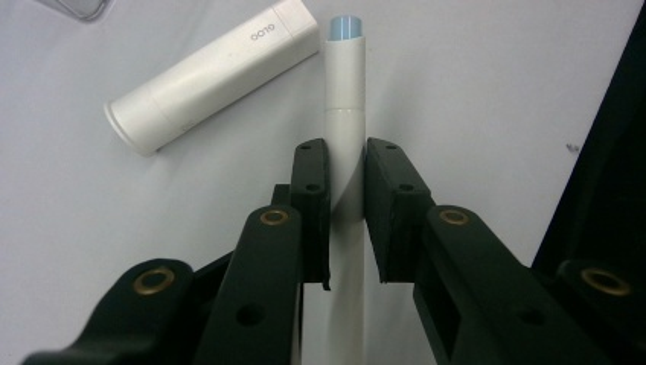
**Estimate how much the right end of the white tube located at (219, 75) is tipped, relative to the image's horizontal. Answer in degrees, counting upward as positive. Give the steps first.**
Ends: right (314, 19); left (119, 135)
Result: 31

